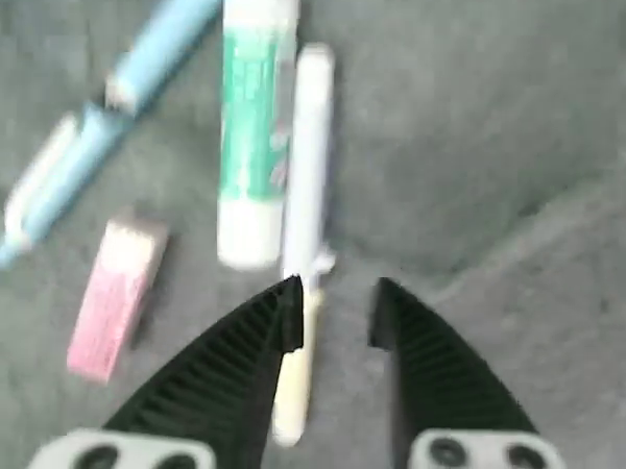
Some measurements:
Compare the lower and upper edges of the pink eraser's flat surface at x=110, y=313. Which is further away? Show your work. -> Normal (right, down, forward): (-0.01, 0.33, -0.94)
Result: The lower edge.
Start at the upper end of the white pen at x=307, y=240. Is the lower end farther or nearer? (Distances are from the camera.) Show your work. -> Ends: lower x=298, y=446; upper x=315, y=43
Axis, upper to lower (right, down, forward): (-0.04, 0.93, 0.37)
Result: Farther.
